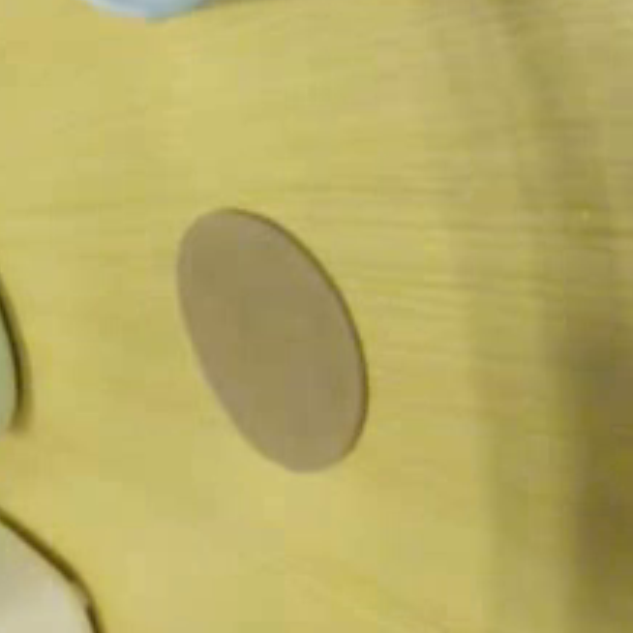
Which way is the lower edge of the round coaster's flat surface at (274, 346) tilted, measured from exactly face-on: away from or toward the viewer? Away
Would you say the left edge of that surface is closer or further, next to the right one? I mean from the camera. Further
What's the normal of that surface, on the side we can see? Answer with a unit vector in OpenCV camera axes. (-0.74, 0.30, -0.60)
